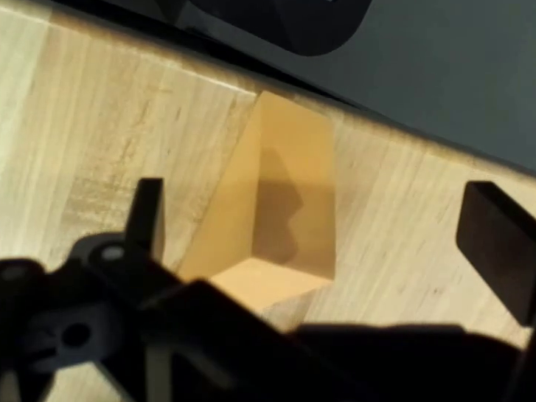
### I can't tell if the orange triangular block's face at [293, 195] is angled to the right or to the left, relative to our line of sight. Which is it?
to the right

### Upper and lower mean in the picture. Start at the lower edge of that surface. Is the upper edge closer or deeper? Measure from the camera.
deeper

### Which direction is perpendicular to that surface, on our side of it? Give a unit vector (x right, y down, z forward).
(0.50, -0.34, -0.79)

